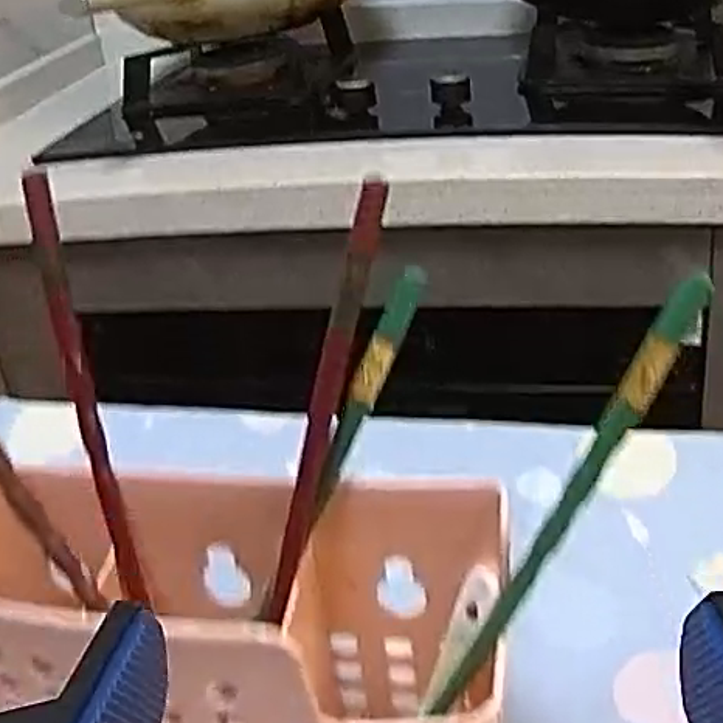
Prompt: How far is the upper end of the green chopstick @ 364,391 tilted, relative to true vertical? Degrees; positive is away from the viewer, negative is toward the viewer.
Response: 16

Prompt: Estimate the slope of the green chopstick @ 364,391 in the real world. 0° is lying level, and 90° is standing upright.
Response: 57 deg

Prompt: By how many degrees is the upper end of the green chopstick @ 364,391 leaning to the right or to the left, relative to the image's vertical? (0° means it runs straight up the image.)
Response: 23 deg right

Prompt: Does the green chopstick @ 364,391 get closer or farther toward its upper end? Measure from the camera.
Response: closer

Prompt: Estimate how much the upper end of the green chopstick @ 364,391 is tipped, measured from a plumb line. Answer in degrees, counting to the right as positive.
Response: 30

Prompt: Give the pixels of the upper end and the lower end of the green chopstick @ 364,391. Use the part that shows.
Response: 418,265 and 312,516

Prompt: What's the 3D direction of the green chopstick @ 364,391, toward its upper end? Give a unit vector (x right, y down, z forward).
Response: x=0.38, y=-0.90, z=-0.21

